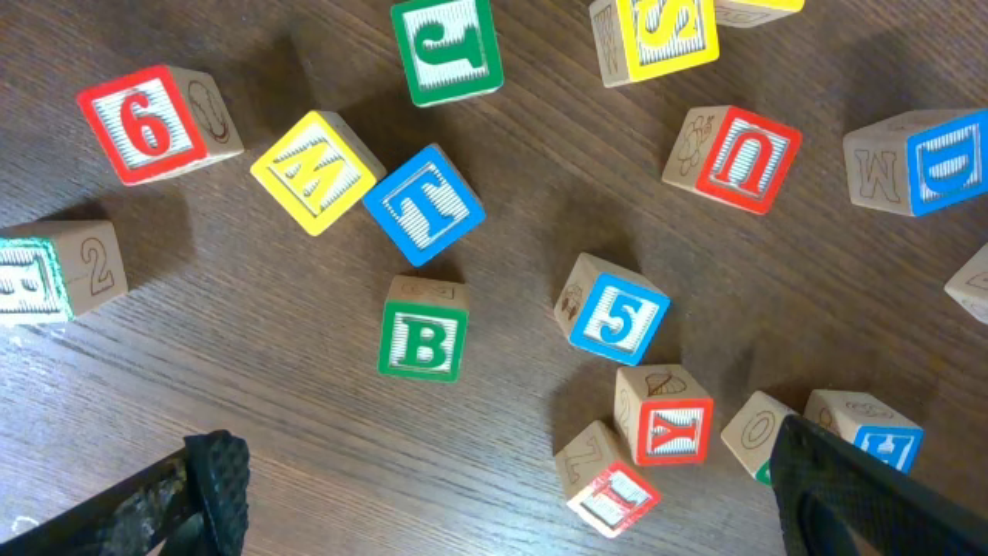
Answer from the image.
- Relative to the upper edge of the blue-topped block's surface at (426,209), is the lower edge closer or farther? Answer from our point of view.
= Farther
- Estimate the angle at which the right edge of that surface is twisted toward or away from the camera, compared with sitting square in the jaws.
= Away by 4°
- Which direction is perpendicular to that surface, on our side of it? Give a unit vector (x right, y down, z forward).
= [0.07, 0.30, -0.95]
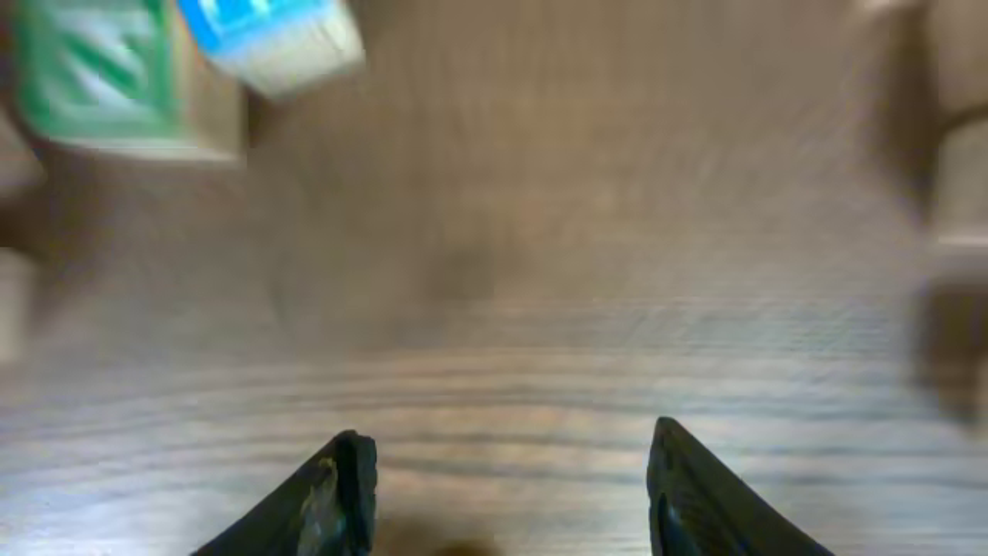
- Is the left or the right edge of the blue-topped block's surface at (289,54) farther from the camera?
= Right
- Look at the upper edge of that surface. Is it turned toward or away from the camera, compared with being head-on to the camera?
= Toward
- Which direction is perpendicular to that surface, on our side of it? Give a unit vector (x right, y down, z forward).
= [0.39, 0.92, 0.10]
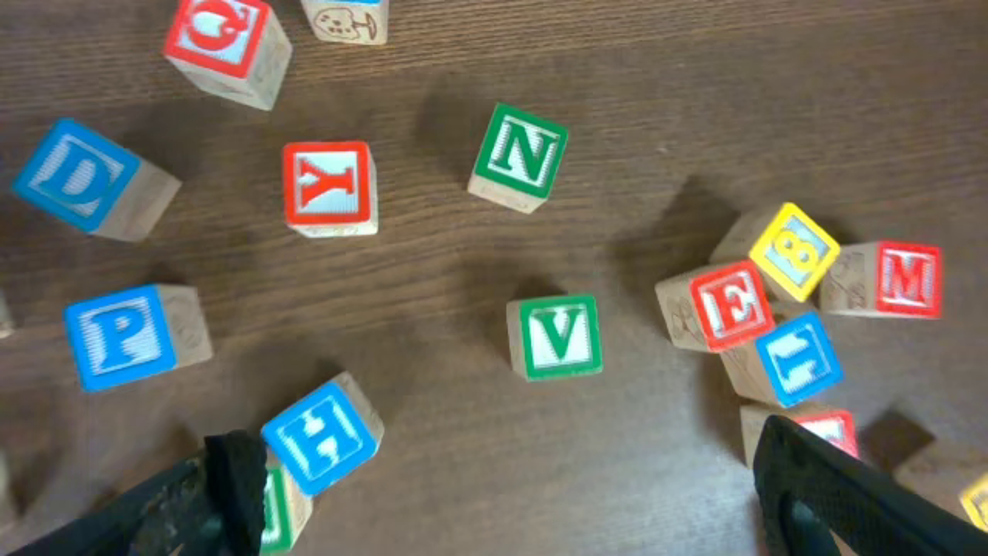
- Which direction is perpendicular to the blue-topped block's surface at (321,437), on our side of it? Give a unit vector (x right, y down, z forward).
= [0.12, -0.05, -0.99]
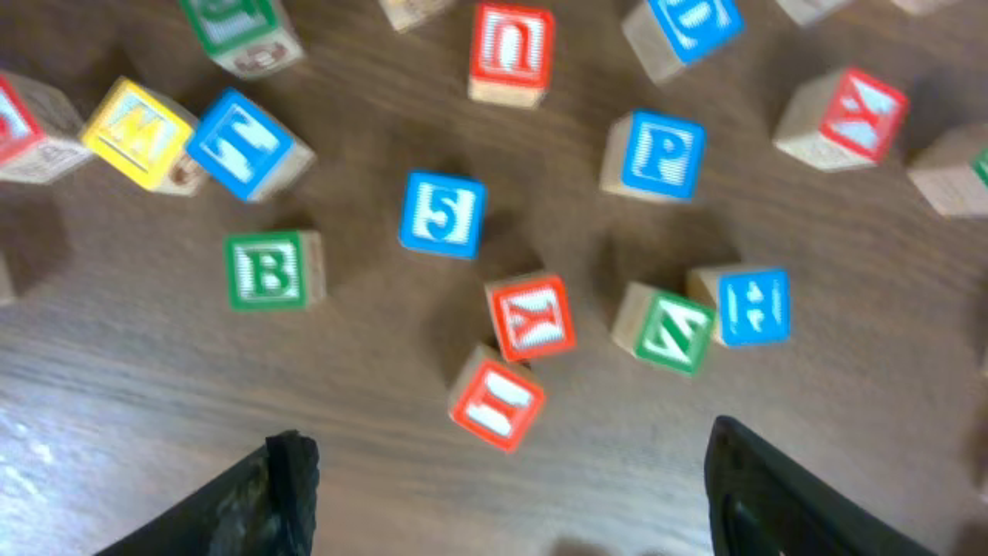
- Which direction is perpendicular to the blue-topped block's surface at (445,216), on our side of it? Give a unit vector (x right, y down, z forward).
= [0.06, 0.11, -0.99]
